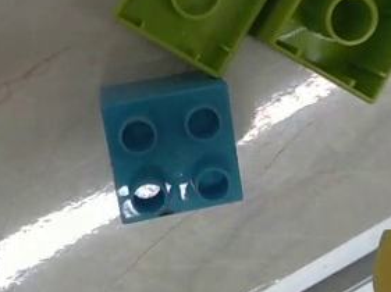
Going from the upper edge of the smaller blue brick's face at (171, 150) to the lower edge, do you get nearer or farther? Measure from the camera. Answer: Farther.
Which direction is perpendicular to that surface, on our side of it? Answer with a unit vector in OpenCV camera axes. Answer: [0.16, 0.33, -0.93]
